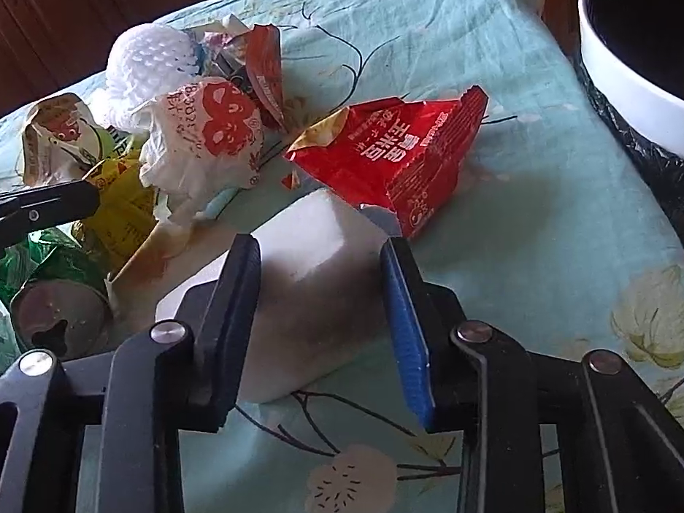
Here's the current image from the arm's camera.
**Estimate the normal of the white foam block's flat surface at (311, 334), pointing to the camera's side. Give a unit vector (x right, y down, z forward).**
(0.18, 0.65, -0.74)

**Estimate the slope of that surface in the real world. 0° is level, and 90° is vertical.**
79 degrees

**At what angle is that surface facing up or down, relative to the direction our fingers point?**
down by 10 degrees

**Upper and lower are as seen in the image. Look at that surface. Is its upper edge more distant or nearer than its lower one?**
nearer

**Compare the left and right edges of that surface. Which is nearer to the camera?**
left

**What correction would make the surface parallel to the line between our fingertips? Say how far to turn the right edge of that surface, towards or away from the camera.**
turn it towards the camera by 8 degrees

